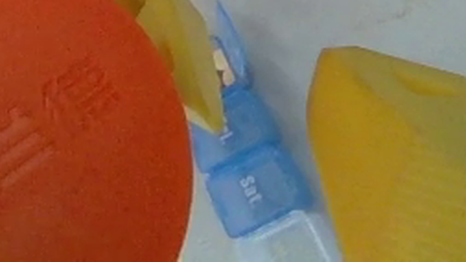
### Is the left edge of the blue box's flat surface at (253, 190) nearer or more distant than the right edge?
More distant

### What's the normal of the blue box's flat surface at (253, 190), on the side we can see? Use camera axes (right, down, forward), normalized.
[-0.22, -0.15, -0.96]

